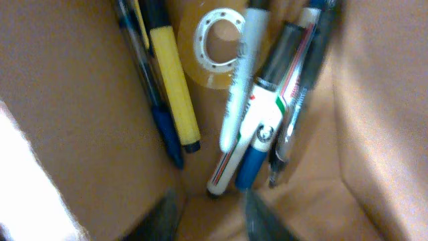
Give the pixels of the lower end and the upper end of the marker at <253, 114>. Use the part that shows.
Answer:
<214, 196> and <295, 25>
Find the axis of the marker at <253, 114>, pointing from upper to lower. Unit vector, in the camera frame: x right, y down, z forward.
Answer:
[-0.33, 0.85, 0.41]
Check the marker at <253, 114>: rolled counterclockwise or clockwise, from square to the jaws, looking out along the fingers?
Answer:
CW
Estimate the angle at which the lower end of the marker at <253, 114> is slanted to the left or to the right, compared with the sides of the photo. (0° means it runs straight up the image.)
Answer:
25° left
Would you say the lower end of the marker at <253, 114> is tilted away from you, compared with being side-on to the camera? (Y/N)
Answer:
Y
